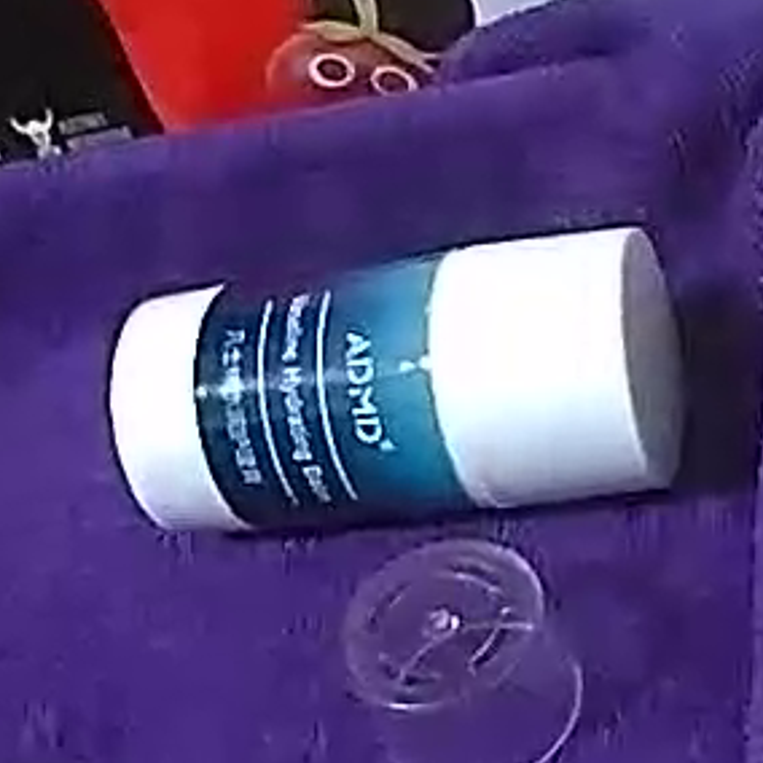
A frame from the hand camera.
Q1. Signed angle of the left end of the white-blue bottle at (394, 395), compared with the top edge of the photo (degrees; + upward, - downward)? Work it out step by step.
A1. Ends: left (108, 433); right (682, 358)
Result: -7

